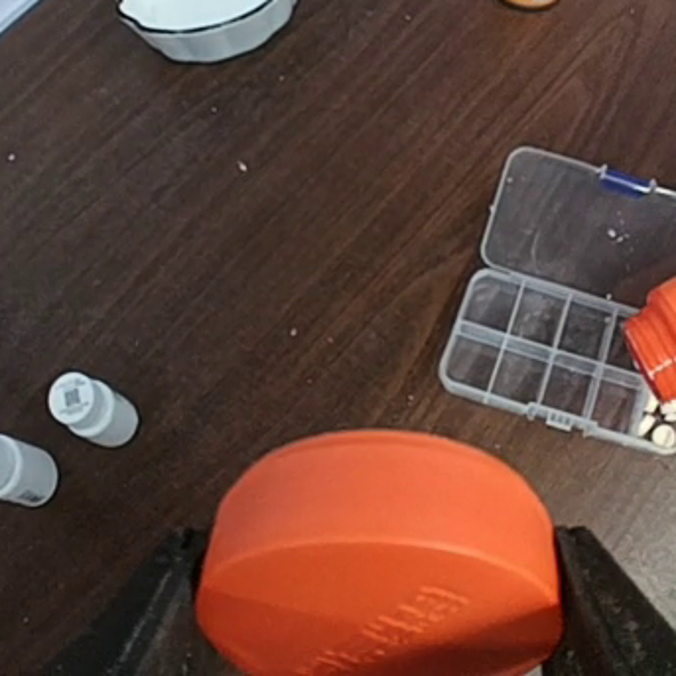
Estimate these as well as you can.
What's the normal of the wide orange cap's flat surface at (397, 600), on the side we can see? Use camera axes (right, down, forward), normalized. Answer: [-0.09, 0.49, -0.86]
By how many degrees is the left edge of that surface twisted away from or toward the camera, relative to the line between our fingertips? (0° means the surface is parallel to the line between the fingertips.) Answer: away by 2°
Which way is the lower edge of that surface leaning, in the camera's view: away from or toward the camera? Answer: away
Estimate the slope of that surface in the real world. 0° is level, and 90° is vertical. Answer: 49°
